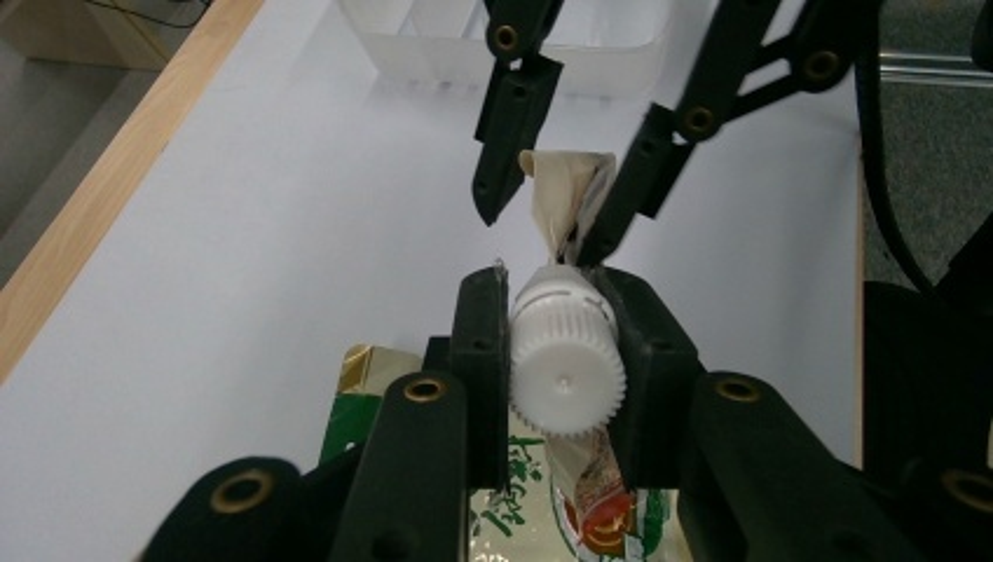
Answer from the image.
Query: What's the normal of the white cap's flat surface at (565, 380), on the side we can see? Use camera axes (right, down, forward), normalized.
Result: x=-0.05, y=0.22, z=-0.97
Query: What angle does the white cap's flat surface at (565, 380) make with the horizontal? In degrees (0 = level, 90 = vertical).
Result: 39 deg
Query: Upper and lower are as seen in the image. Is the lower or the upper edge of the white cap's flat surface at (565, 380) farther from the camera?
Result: The lower edge
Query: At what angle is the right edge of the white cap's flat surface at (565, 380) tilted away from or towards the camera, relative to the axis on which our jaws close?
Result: 3 deg towards the camera
